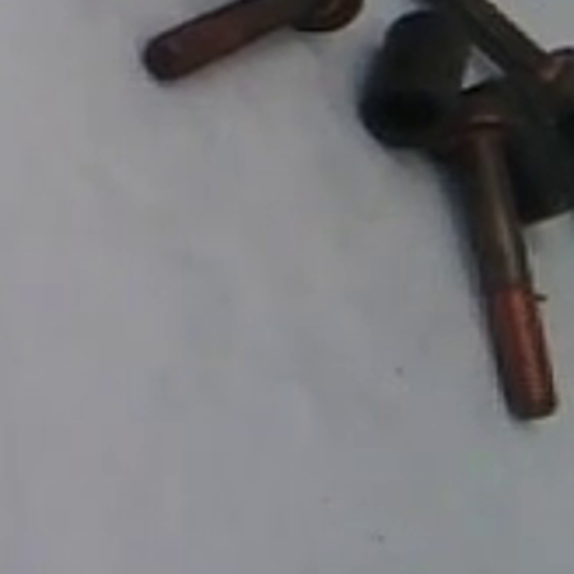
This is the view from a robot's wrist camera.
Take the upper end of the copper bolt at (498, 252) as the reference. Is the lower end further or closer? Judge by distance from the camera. closer
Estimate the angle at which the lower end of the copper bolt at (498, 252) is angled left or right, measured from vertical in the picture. 11° right
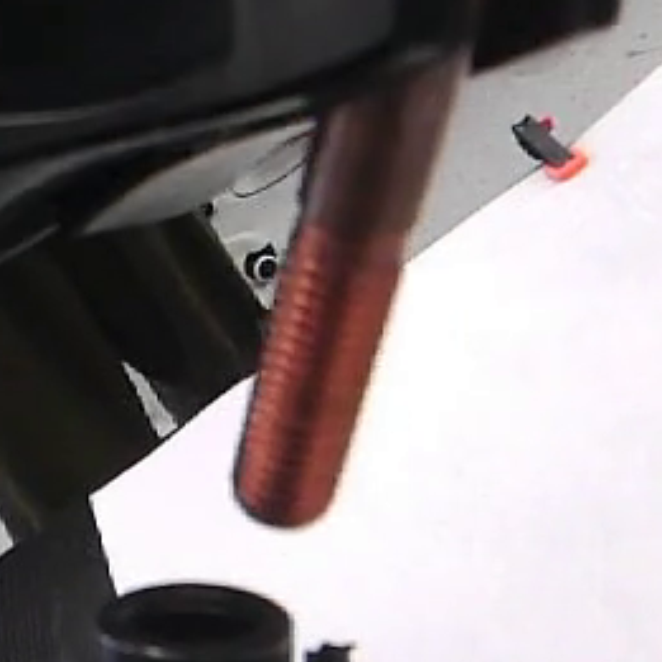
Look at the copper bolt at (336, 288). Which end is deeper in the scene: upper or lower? lower
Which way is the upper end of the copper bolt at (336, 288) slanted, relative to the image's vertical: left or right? right
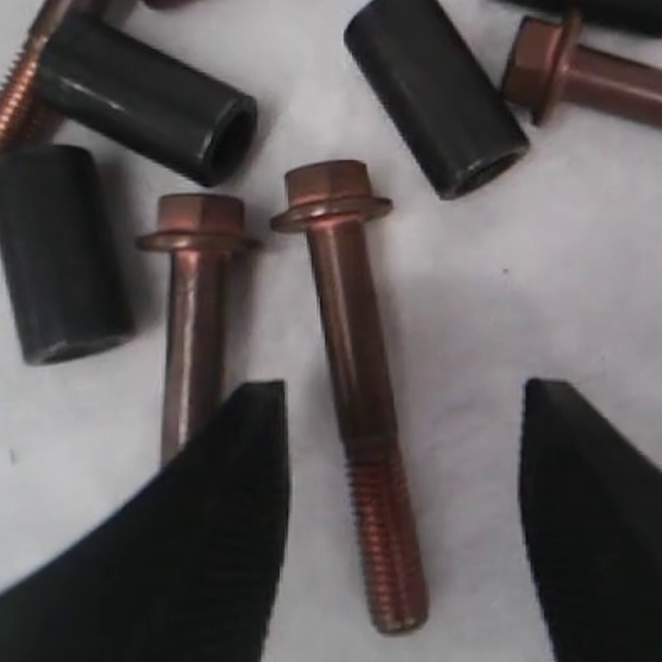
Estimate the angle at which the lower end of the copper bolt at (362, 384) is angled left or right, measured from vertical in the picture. 9° right
